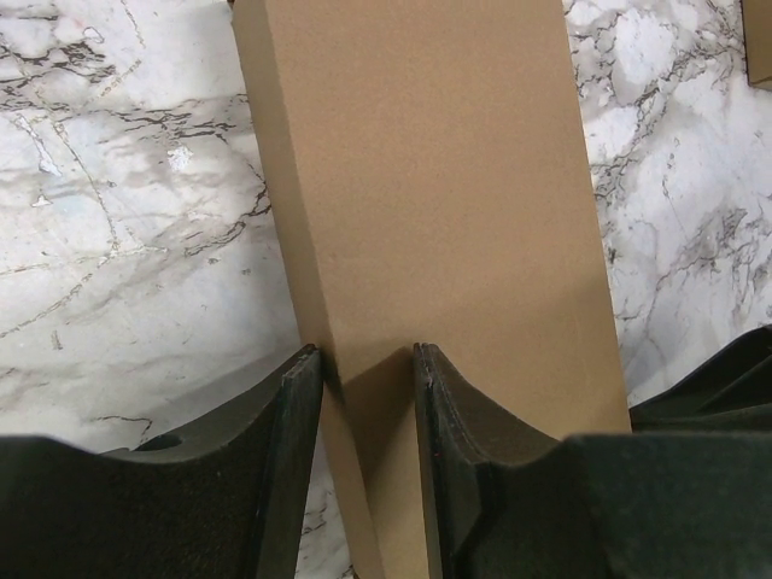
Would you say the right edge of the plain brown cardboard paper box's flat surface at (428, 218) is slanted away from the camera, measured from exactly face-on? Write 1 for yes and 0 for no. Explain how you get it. Normal (right, down, forward): (0.50, -0.02, -0.86)
Result: 1
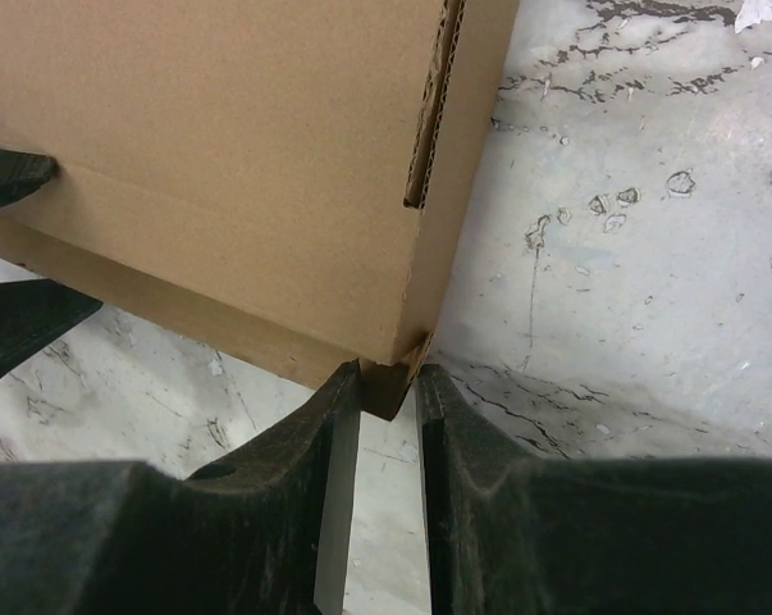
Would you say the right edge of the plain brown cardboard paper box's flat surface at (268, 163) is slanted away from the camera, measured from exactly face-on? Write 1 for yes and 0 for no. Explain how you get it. Normal (right, down, forward): (-0.45, 0.27, -0.85)
Result: 0
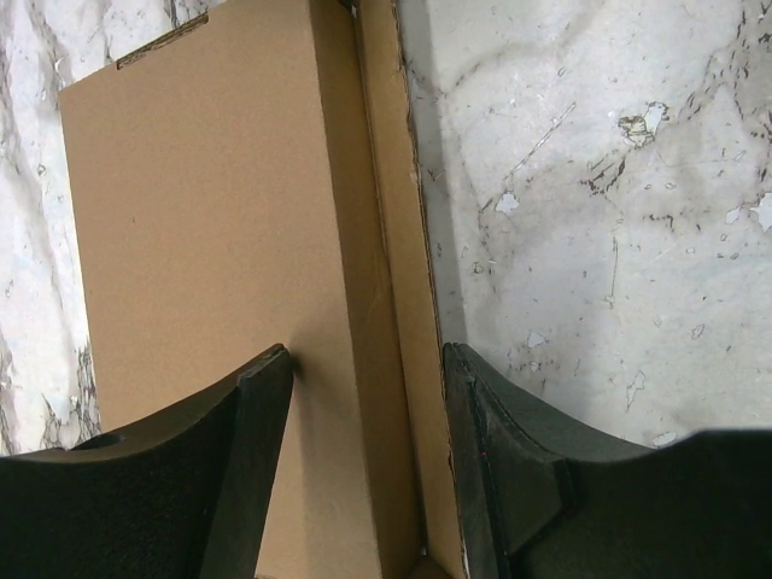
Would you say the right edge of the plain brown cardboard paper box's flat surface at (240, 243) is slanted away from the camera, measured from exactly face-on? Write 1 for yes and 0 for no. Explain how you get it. Normal (right, down, forward): (-0.45, 0.04, -0.89)
Result: 0
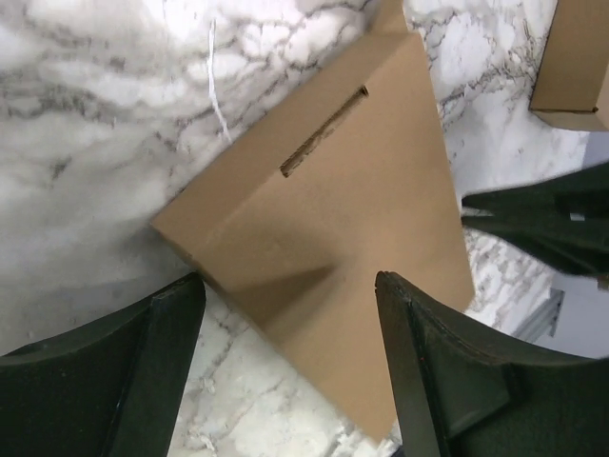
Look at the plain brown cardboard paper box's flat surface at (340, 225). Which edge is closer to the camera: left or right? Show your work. Normal (right, down, forward): (0.66, 0.26, -0.71)
Result: left
